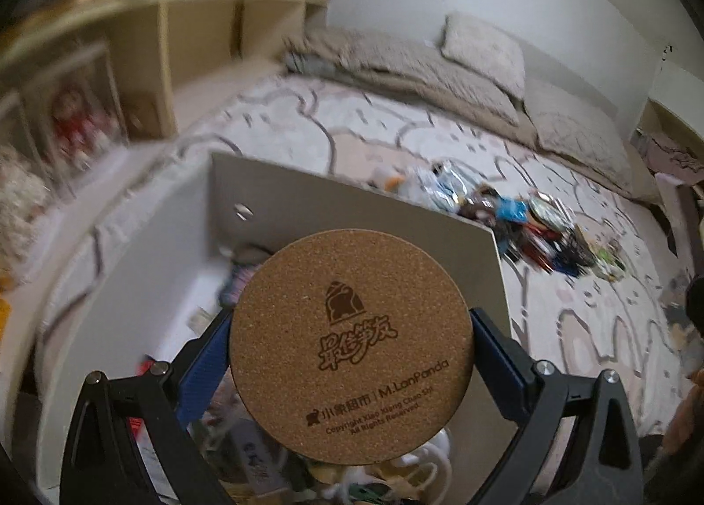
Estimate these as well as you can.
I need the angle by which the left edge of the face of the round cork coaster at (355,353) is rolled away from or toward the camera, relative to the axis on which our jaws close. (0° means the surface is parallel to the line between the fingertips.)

0°

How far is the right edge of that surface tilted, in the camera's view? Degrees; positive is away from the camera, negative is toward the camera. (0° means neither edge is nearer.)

2

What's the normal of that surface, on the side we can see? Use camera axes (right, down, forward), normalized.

[0.02, -0.39, -0.92]

